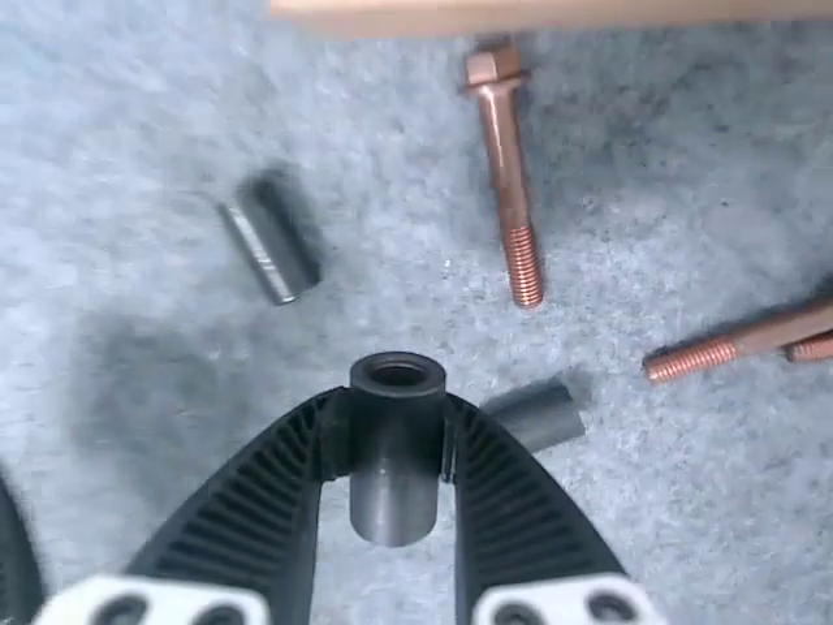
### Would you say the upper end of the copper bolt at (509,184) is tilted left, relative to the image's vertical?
yes

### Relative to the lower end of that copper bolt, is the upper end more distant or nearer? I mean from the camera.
nearer

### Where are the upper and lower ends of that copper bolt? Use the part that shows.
(488,49) and (529,306)

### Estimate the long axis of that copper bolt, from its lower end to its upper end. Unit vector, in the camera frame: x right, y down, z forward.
(-0.23, -0.86, -0.45)

